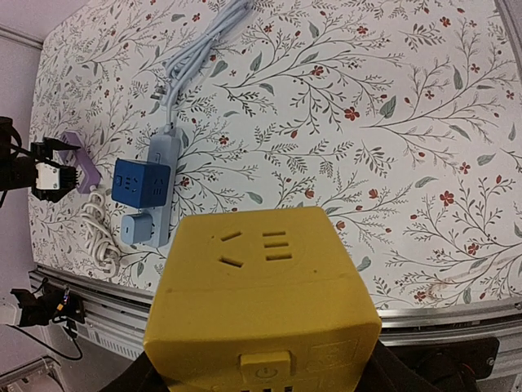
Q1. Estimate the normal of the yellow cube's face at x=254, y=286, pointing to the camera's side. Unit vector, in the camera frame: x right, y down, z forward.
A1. [-0.05, -0.88, -0.48]

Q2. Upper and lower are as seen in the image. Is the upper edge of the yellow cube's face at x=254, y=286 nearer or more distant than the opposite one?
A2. More distant.

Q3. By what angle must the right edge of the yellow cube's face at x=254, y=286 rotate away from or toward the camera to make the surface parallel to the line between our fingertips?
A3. Turn it 1° away from the camera.

